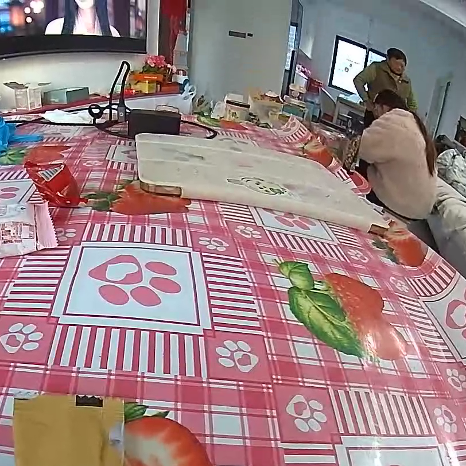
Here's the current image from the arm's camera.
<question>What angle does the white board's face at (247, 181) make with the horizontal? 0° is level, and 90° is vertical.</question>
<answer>1 degree</answer>
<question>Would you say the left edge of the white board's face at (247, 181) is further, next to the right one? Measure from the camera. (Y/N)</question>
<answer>N</answer>
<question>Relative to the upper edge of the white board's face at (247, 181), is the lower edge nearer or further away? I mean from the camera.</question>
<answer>nearer</answer>
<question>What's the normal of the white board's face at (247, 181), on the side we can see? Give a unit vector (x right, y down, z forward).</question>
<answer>(0.22, -0.86, -0.46)</answer>
